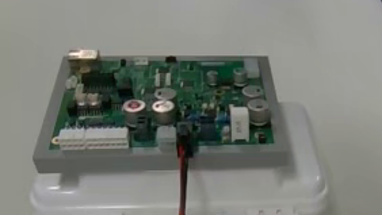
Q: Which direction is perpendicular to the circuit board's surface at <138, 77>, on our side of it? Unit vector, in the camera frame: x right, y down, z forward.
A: x=-0.07, y=-0.86, z=-0.50
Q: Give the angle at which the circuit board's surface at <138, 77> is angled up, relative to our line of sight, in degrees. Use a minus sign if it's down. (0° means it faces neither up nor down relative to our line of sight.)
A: 63
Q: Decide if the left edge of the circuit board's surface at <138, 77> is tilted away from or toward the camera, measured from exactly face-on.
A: Away
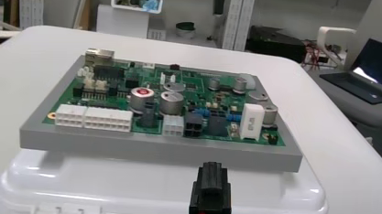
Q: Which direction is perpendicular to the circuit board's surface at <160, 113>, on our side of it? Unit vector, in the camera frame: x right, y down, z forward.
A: x=0.12, y=-0.89, z=-0.43
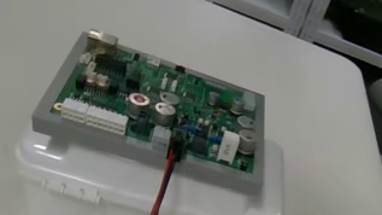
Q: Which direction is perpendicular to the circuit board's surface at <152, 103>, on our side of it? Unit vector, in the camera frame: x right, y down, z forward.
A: x=0.22, y=-0.85, z=-0.49
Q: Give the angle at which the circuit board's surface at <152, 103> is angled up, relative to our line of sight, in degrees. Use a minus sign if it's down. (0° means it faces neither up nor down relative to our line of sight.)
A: 60
